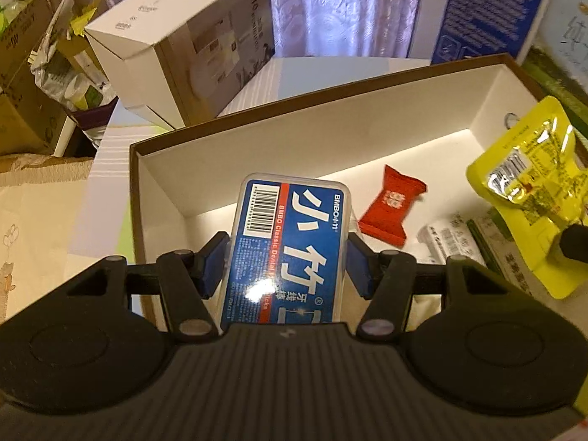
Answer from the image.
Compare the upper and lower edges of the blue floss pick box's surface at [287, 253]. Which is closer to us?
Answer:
the lower edge
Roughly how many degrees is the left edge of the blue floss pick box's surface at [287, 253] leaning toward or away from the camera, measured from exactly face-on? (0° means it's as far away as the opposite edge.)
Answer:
1° away from the camera
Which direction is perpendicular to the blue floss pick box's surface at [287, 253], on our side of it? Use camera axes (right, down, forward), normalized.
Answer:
x=0.01, y=-0.27, z=-0.96
